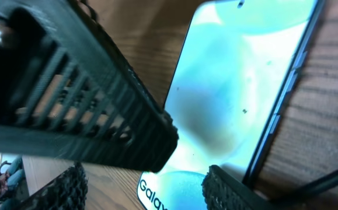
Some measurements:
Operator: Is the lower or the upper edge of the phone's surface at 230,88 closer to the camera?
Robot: Lower
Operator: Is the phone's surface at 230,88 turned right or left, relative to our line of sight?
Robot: Left
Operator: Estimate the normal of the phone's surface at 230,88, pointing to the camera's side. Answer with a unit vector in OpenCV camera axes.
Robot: (-0.66, -0.13, -0.74)
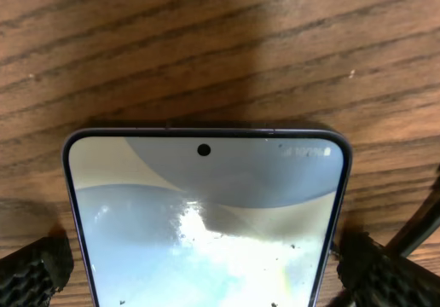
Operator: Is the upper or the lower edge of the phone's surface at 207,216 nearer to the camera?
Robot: Upper
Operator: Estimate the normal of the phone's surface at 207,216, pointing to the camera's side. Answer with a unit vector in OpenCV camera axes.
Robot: (0.07, 0.41, -0.91)
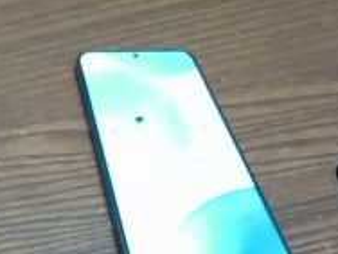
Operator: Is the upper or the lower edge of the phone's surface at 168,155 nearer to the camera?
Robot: Lower
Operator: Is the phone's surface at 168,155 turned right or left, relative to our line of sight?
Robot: Right
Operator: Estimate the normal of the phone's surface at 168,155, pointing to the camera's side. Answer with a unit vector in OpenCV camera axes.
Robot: (0.20, -0.67, -0.72)
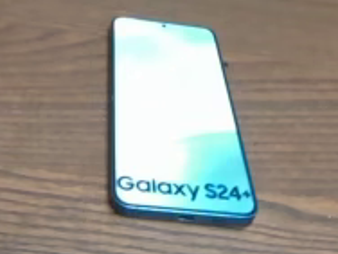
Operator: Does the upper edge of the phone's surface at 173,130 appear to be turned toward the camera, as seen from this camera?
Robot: No
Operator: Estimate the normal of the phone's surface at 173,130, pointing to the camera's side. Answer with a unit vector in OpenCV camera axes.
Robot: (0.22, -0.68, -0.70)
